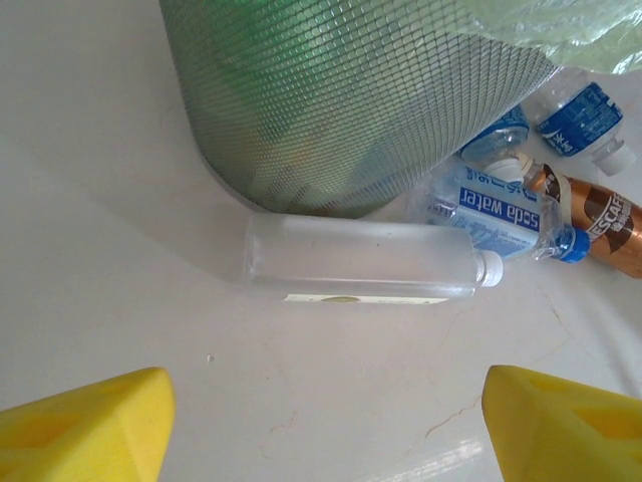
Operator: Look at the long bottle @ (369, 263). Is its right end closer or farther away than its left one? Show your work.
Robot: Ends: right (502, 270); left (245, 256)
Axis, left to right (right, down, forward): x=0.98, y=0.06, z=0.19
Result: farther away
